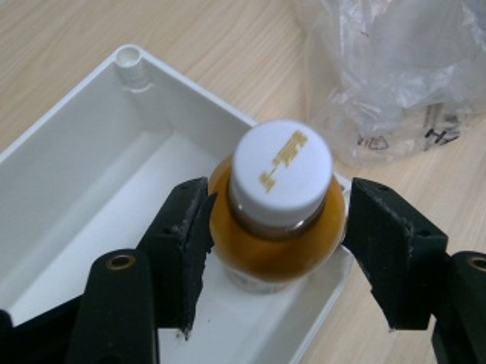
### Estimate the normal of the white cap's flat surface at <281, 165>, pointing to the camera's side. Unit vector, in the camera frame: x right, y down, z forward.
x=-0.03, y=-0.33, z=-0.94

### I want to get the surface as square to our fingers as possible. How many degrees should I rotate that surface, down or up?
Turn it down by 37°.

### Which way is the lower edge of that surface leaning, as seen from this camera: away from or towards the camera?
Towards the camera.

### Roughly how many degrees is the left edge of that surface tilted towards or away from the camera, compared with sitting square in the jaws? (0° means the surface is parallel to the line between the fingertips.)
0°.

